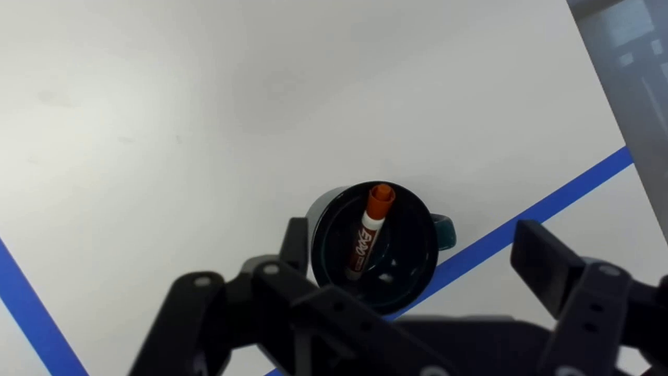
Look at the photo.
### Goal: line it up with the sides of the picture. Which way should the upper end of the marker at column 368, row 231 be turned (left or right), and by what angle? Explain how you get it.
Ends: upper column 386, row 184; lower column 350, row 280
Result: Turn it 20° left

